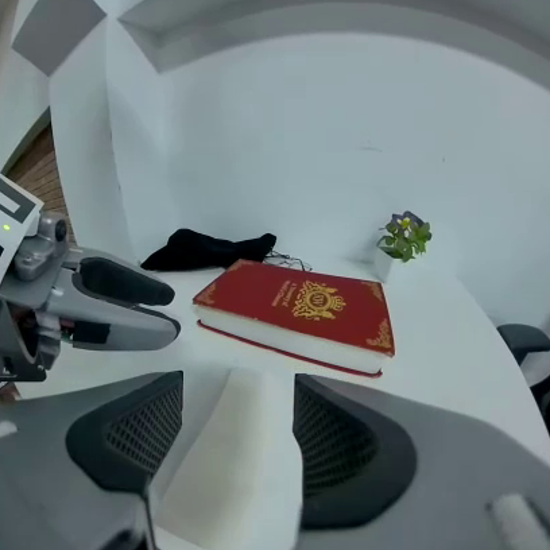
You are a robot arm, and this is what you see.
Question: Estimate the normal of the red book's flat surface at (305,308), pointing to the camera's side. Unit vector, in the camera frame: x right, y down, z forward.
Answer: [0.04, -0.89, -0.45]

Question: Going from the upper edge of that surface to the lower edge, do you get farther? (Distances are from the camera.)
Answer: No

